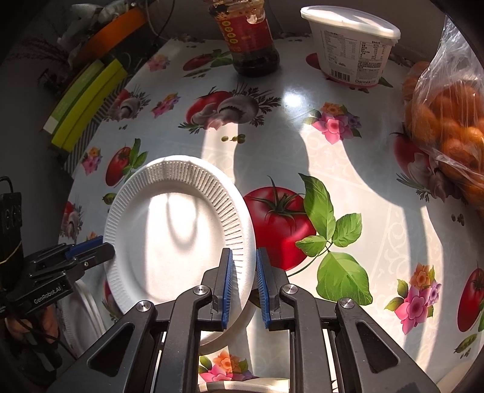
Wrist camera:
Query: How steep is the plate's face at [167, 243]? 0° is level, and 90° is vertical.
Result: 4°.
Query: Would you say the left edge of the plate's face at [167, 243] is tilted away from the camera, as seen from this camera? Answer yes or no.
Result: Yes.
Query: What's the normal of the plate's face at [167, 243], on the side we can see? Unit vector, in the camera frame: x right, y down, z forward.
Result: (-0.28, -0.29, -0.92)
